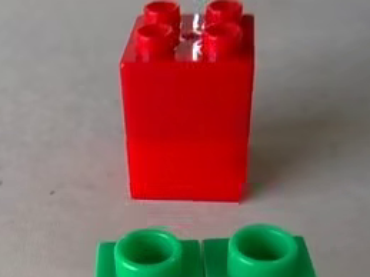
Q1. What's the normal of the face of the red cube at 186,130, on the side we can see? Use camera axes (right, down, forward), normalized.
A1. (-0.02, 0.41, -0.91)

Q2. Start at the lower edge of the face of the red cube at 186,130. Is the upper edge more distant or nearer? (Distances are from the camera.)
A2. nearer

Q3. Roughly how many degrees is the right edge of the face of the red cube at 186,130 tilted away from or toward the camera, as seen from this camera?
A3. toward by 1 degree

